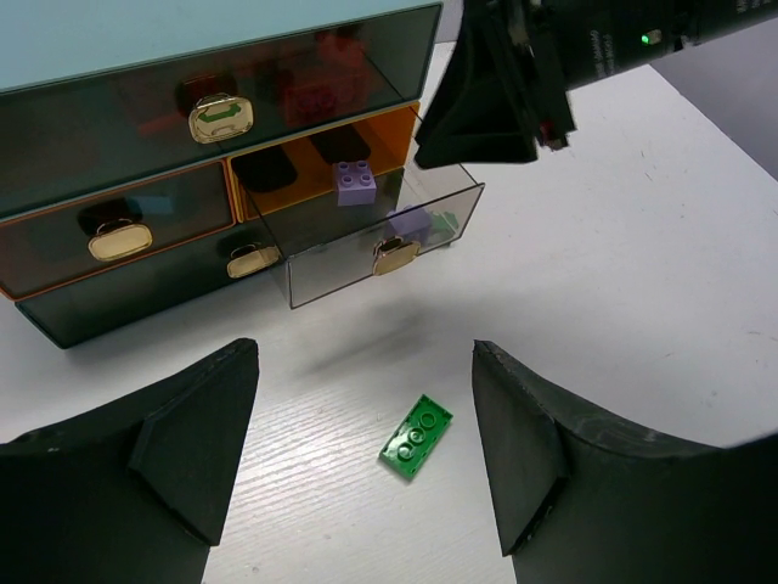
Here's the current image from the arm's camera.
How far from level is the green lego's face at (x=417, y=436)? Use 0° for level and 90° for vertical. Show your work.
Normal (right, down, forward): [0.13, -0.53, -0.84]
Up: [0.14, -0.53, -0.84]
Result: 1°
